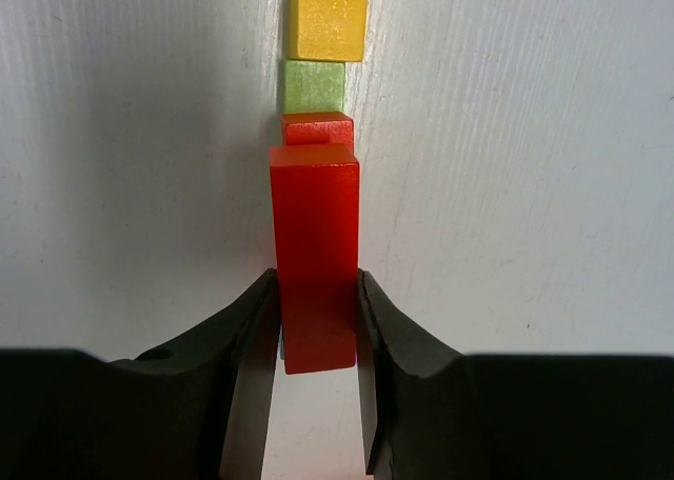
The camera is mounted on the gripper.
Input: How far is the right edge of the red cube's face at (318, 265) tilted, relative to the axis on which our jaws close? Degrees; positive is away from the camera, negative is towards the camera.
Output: 10
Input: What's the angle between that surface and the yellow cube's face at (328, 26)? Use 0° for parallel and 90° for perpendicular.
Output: 2°
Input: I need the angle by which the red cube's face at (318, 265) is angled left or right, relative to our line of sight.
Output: 8° right
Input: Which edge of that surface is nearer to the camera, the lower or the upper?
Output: the upper edge
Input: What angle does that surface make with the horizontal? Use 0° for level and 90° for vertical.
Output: 2°
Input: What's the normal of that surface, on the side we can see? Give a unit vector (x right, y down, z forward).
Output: [0.17, 0.41, -0.90]
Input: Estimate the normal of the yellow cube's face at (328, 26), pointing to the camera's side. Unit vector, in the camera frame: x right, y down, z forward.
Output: [0.20, 0.39, -0.90]
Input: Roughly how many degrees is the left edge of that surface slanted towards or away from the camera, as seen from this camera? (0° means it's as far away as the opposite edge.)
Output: 11° towards the camera
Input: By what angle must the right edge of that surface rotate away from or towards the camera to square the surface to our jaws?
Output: turn it 12° towards the camera
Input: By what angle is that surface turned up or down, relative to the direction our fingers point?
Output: 28° up
